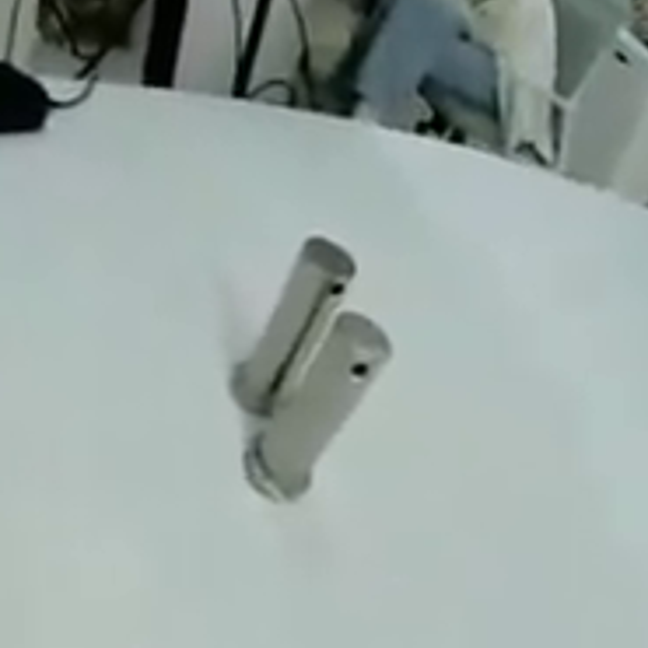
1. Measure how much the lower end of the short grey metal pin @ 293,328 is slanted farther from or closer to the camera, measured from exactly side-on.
Farther by 35°.
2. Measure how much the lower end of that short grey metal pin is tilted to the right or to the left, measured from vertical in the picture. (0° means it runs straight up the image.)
Left by 30°.
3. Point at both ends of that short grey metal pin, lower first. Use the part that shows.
244,408 and 337,246
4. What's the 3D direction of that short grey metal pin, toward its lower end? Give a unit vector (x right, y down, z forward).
[-0.47, 0.70, 0.54]
